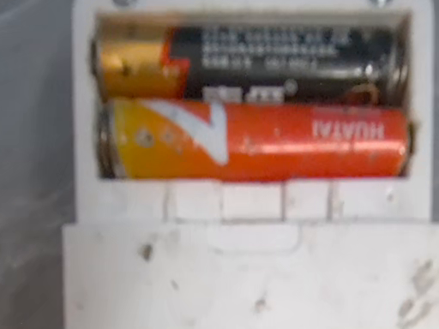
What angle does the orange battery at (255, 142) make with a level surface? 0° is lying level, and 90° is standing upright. 10°
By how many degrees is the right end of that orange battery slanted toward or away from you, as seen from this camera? 0°
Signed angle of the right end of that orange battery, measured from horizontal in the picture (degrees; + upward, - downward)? -1
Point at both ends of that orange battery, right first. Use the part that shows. (411, 145) and (98, 140)
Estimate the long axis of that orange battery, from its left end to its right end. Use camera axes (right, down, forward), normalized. x=1.00, y=0.00, z=-0.06
